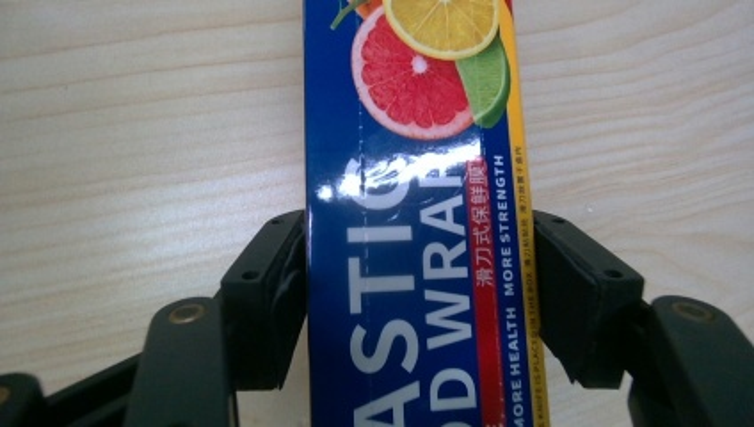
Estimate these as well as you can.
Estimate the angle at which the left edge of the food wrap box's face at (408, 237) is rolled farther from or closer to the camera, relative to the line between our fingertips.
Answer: 1° closer
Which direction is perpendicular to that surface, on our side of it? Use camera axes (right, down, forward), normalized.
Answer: x=0.02, y=-0.17, z=-0.99
